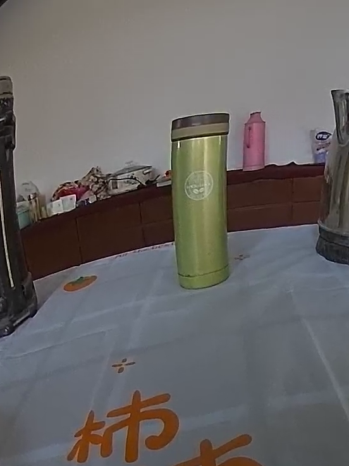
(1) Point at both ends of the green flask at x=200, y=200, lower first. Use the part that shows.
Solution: x=205, y=287 and x=202, y=114
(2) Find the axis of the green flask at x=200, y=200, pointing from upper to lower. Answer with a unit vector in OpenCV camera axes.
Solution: x=0.13, y=0.98, z=0.18
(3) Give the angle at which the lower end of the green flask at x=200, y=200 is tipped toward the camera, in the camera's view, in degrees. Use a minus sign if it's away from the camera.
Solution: -6
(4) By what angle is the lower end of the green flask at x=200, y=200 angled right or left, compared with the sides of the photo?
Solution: 1 deg right
